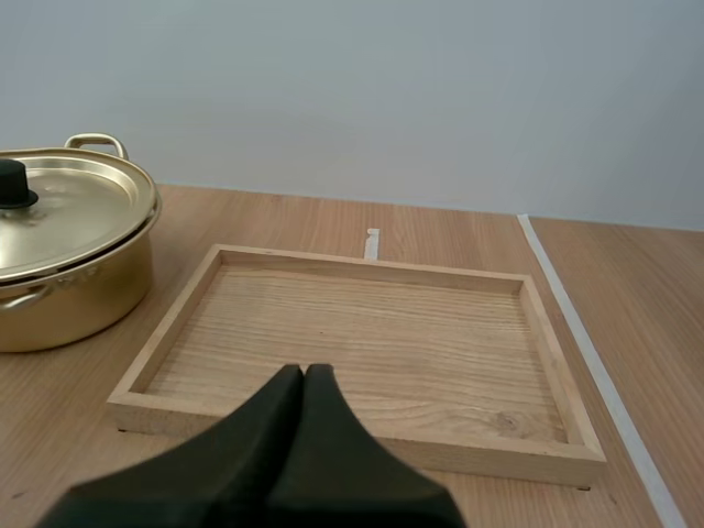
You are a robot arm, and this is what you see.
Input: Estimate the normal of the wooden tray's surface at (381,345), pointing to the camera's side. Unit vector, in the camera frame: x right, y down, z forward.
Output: [0.05, -0.81, -0.58]
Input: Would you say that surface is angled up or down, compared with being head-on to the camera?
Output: up
